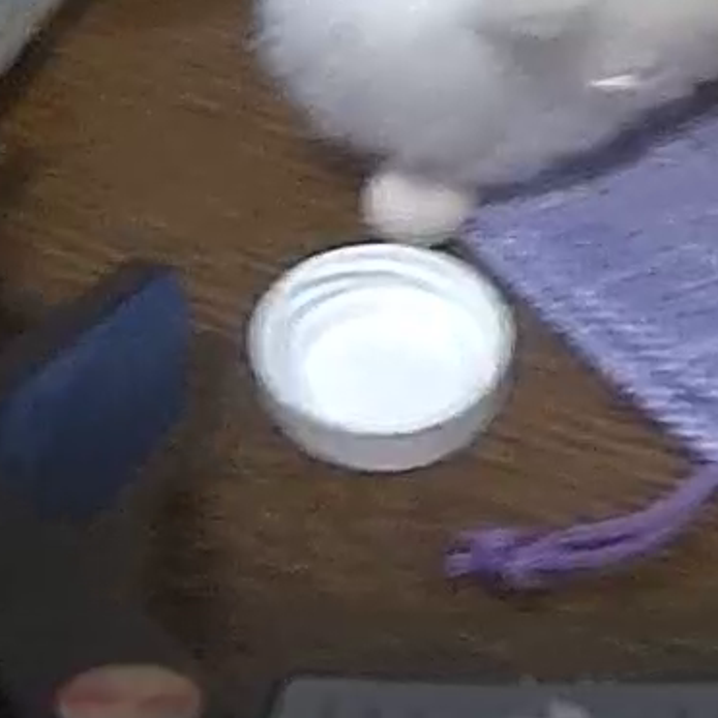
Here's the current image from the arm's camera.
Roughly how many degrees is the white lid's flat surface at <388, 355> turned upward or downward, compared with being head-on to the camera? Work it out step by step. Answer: Normal (right, down, forward): [0.02, -0.38, -0.92]
Result: Up by 23 deg
